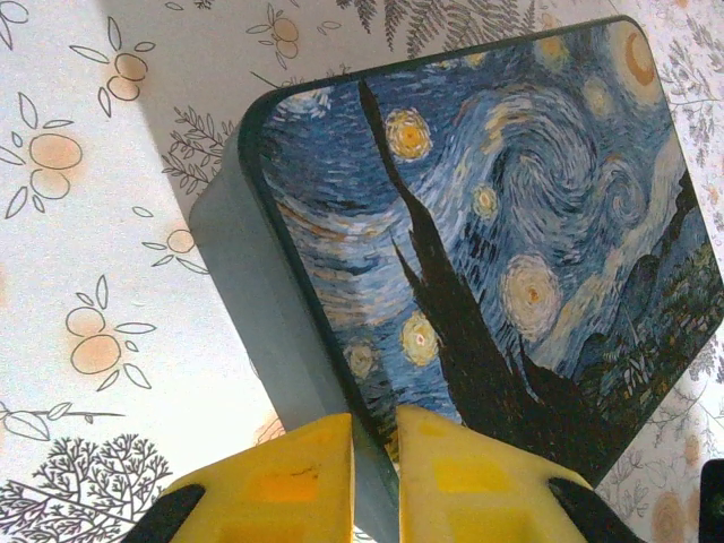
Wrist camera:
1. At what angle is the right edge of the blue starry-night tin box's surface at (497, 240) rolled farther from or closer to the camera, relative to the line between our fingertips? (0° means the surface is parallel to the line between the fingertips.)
32° farther.
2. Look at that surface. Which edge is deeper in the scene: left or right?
Right.
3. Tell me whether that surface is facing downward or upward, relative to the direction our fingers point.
Up.
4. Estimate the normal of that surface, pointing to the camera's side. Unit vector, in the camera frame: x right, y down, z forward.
(0.51, -0.11, -0.85)
